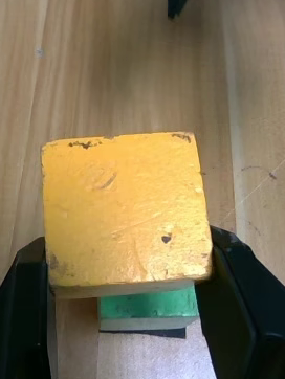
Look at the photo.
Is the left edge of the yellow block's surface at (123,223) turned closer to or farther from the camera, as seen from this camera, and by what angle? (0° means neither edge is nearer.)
Closer to the camera by 2 degrees
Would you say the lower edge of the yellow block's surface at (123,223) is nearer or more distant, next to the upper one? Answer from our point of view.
Nearer
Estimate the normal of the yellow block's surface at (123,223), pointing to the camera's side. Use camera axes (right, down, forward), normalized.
x=0.08, y=-0.36, z=-0.93
